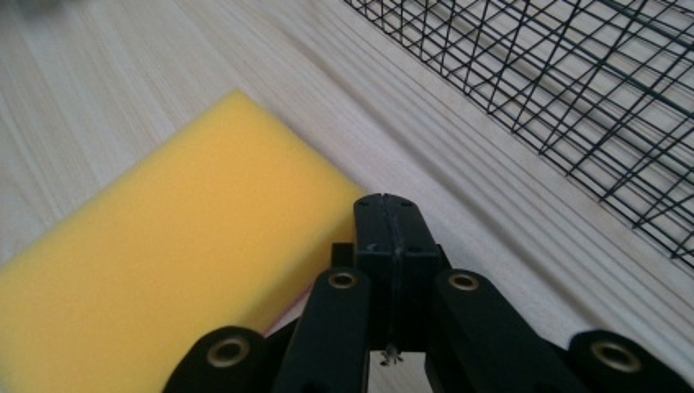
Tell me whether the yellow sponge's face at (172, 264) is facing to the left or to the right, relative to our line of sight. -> left
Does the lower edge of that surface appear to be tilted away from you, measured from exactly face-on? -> no
